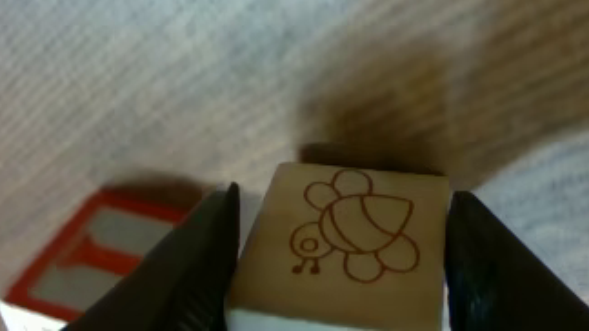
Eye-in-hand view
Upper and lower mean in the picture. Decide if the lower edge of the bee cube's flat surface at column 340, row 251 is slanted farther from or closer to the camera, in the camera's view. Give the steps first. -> Normal (right, down, forward): (-0.02, -0.69, -0.73)
Result: Closer
